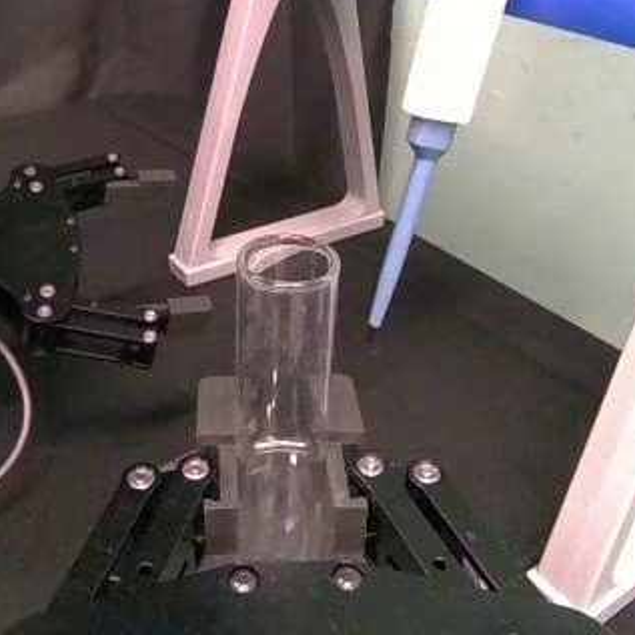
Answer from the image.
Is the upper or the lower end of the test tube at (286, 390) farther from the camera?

The lower end.

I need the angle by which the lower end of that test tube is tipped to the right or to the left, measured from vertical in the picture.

To the left by 1 degree.

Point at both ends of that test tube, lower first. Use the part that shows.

(282, 561) and (288, 235)

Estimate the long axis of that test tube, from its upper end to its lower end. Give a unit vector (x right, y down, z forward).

(-0.03, 0.93, 0.38)

